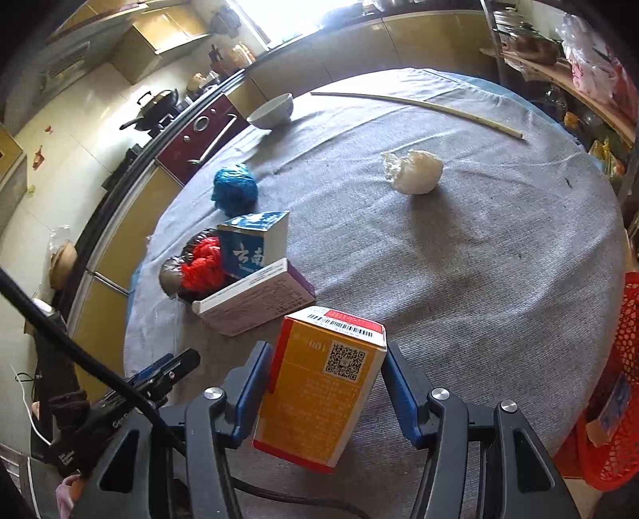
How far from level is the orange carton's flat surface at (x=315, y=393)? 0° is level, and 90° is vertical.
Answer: 29 deg
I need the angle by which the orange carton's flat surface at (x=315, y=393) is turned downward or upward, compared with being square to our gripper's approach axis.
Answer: Upward by 19 deg
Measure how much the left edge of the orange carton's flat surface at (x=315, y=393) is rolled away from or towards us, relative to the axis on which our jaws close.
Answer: Away from us by 10 deg
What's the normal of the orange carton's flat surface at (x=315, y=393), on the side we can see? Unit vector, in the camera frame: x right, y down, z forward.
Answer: x=-0.18, y=-0.16, z=-0.97
